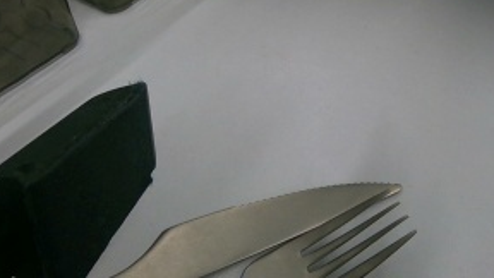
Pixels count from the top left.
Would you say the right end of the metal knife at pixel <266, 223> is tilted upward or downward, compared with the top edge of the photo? Up.
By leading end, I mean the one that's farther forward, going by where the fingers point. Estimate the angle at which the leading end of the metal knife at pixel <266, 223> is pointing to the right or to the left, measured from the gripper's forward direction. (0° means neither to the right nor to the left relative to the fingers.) Right by 70 deg.
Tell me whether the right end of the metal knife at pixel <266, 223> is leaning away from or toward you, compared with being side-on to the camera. Away.
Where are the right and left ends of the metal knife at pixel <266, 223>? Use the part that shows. <398, 182> and <115, 269>
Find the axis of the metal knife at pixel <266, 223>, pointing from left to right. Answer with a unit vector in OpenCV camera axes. [0.97, -0.21, 0.14]
